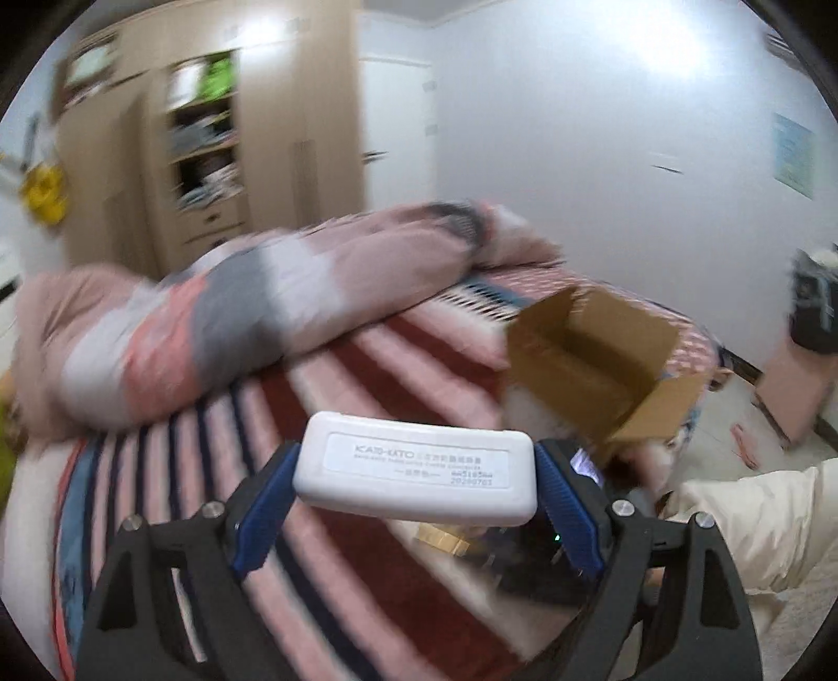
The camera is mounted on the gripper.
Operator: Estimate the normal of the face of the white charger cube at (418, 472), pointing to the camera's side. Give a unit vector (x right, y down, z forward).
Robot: x=0.09, y=-0.70, z=-0.71
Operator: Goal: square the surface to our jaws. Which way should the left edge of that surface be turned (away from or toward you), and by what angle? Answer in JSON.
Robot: {"turn": "away", "degrees": 4}
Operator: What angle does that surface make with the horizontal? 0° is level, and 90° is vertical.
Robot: 16°.
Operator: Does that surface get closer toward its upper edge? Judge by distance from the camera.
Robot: No.
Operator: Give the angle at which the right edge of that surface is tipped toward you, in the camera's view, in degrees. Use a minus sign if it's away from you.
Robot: -6
